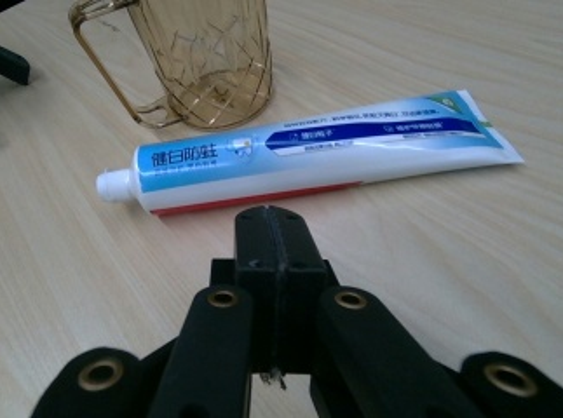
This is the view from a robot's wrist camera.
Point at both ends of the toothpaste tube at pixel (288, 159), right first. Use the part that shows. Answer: (519, 119) and (97, 192)
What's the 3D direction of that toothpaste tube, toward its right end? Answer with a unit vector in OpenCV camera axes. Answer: x=0.98, y=-0.17, z=0.12
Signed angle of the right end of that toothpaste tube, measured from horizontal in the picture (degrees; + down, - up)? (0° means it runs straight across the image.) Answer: -10
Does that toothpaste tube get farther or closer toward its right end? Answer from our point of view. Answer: farther
